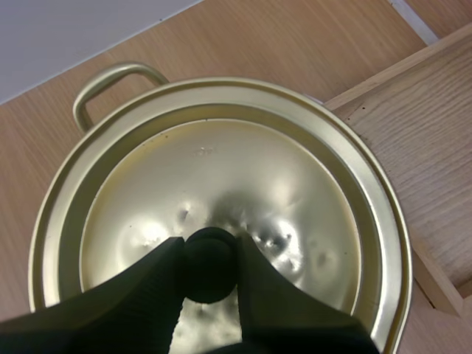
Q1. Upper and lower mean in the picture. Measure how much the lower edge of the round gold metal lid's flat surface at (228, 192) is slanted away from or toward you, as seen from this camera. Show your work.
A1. Normal (right, down, forward): x=-0.06, y=-0.08, z=-0.99
Result: Toward by 2 degrees.

